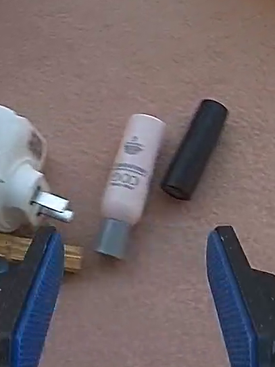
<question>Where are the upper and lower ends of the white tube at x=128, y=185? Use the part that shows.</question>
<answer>x=147, y=114 and x=109, y=255</answer>
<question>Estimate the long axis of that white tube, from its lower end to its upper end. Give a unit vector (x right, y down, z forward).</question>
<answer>x=0.25, y=-0.95, z=0.21</answer>
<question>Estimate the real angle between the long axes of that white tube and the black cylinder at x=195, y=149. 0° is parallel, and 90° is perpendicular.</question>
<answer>13 degrees.</answer>
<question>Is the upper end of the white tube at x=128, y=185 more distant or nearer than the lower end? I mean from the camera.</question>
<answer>More distant.</answer>
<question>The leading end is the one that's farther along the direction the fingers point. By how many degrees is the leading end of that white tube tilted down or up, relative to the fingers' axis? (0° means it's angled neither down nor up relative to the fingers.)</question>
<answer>55 degrees up.</answer>
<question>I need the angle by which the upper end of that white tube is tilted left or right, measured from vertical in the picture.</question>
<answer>15 degrees right.</answer>
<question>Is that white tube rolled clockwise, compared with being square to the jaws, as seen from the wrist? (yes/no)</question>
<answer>Yes.</answer>
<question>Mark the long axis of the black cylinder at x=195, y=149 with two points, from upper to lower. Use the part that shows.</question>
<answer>x=217, y=101 and x=172, y=197</answer>
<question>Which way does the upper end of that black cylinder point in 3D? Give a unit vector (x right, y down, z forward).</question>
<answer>x=0.44, y=-0.86, z=0.27</answer>
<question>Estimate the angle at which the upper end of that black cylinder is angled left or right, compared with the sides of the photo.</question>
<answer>25 degrees right.</answer>
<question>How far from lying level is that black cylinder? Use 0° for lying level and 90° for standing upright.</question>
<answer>0 degrees.</answer>
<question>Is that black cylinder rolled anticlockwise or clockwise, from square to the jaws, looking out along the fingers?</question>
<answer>Clockwise.</answer>
